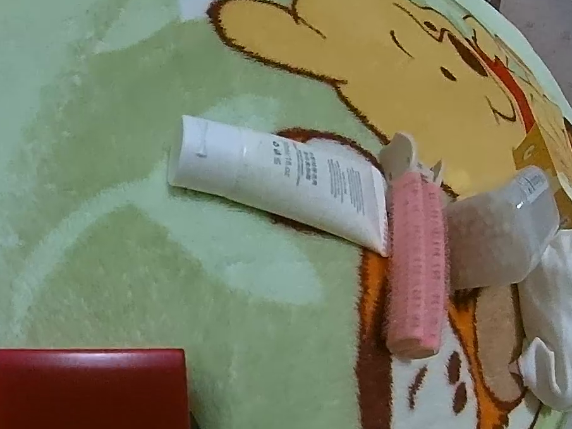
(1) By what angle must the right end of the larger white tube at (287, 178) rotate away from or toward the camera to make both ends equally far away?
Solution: Turn it 28° toward the camera.
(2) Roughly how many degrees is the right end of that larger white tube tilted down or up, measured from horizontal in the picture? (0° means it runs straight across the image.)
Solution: 18° down.
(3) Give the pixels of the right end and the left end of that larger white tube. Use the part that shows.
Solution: (397, 221) and (172, 147)
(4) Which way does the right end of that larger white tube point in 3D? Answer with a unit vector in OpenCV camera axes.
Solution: [0.86, 0.22, 0.45]
